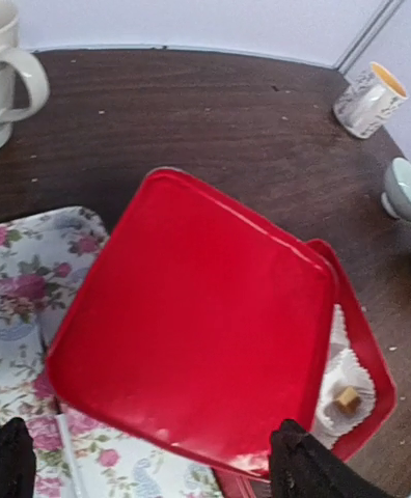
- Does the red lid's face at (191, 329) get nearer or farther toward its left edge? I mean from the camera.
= nearer
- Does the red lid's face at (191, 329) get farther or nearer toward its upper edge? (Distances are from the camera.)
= farther
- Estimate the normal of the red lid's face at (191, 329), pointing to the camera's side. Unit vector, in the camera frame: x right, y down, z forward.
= (0.45, -0.40, -0.80)
